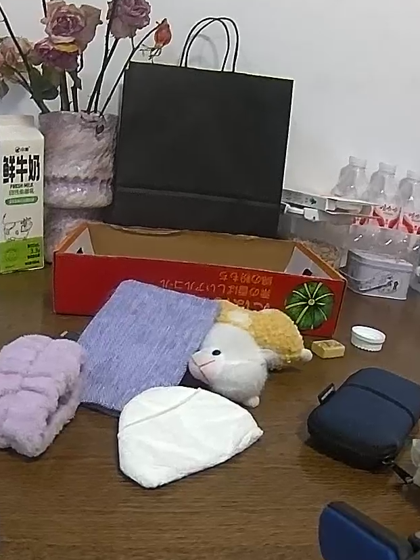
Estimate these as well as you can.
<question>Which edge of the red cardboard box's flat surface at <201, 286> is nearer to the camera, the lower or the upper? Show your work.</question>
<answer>Normal (right, down, forward): [0.08, 0.29, -0.95]
Result: Upper</answer>
